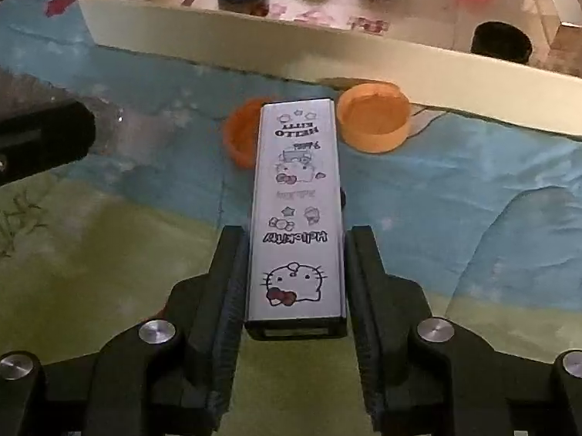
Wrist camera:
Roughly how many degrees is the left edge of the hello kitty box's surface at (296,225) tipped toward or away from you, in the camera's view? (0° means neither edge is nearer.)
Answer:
7 deg away
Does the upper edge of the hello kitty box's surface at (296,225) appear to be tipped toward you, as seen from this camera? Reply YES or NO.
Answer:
NO
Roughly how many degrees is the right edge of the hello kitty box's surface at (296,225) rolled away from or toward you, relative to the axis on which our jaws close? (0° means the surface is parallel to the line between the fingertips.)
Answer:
6 deg toward
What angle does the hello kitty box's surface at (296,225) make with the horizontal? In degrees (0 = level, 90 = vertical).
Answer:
4 deg
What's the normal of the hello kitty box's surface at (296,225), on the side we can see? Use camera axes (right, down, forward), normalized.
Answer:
(-0.11, -0.53, -0.84)
